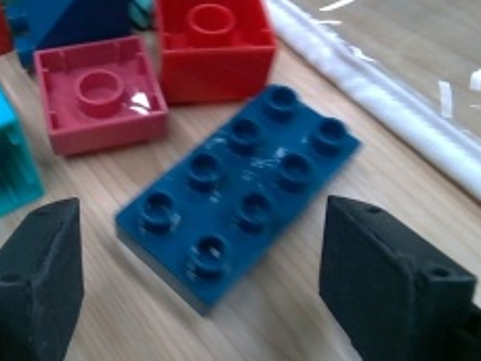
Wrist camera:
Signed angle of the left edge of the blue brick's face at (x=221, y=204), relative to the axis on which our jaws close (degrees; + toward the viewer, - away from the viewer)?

2

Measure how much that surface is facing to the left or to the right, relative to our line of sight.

9° right

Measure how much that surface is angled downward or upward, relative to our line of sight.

29° up

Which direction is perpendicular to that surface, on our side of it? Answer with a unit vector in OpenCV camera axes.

[0.18, -0.52, -0.84]

